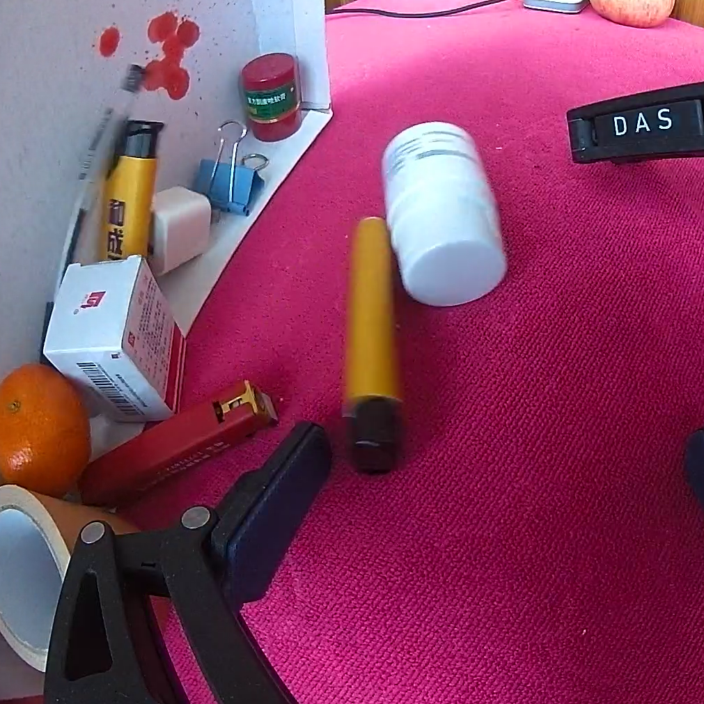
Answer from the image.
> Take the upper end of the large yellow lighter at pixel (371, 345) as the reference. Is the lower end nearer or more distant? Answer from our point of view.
Nearer
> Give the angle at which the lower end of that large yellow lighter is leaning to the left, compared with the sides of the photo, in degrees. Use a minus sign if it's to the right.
0
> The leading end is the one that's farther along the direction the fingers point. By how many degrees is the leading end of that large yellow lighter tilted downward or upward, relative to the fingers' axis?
Upward by 38 degrees
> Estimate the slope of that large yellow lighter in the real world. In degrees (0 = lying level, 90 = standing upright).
1 degree
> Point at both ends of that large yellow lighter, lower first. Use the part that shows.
(375, 473) and (375, 217)
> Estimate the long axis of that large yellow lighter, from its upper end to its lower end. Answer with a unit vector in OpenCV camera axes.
[-0.03, 0.84, -0.53]
